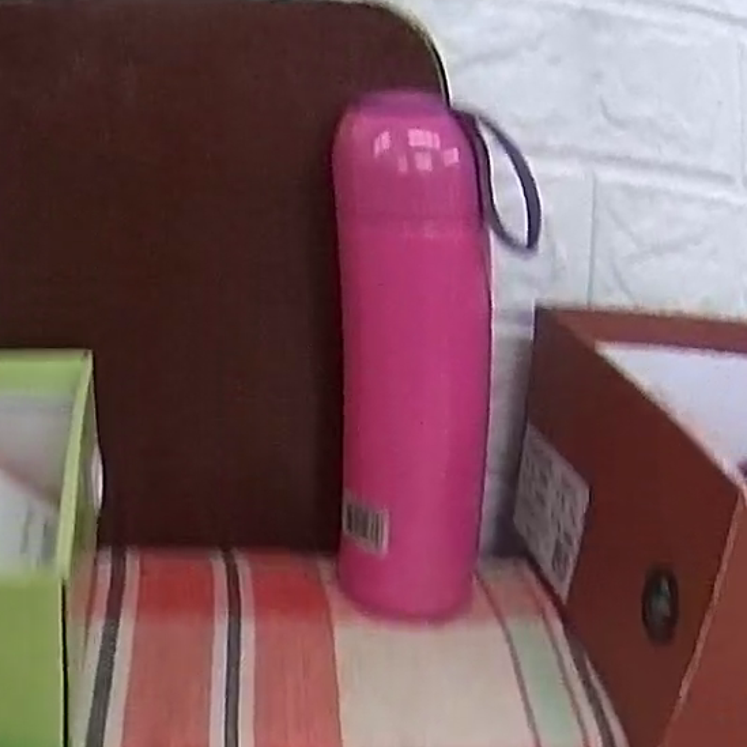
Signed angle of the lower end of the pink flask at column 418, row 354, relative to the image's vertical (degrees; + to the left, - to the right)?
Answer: 1
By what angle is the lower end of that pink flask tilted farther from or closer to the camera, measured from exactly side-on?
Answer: Farther by 15 degrees.
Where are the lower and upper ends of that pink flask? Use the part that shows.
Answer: column 400, row 618 and column 404, row 91
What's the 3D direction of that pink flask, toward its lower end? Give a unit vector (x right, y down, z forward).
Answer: [-0.04, 0.97, 0.26]
